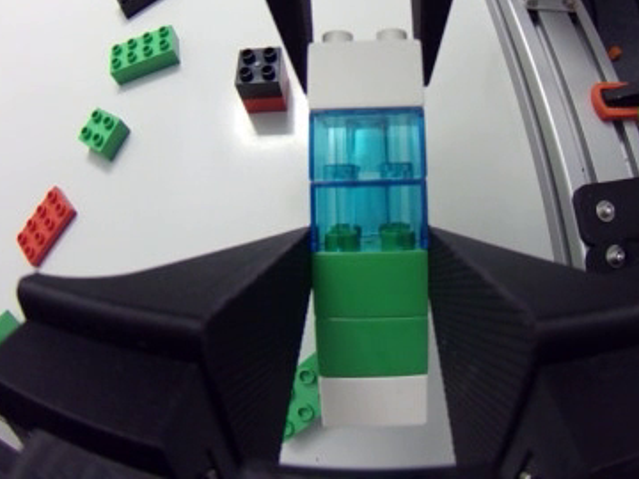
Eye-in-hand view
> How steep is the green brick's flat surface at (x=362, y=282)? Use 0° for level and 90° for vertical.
18°
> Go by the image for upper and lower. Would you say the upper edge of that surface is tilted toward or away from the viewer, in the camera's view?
toward the viewer
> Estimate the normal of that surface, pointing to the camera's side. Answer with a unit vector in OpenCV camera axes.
x=-0.14, y=0.10, z=-0.99
